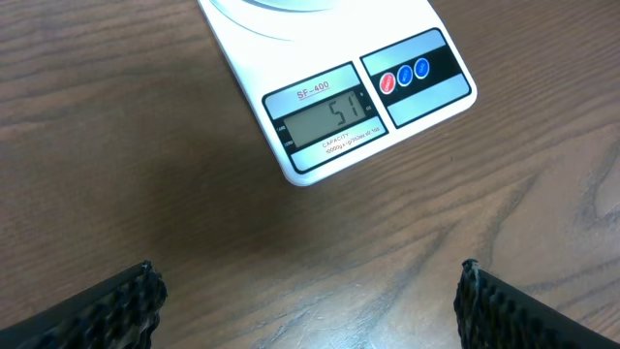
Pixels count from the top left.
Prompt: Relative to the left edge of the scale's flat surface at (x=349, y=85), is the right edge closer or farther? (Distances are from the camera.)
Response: farther

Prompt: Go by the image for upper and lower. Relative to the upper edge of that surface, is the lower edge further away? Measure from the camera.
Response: no

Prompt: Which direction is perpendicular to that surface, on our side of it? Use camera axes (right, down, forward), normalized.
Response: (0.14, -0.16, -0.98)

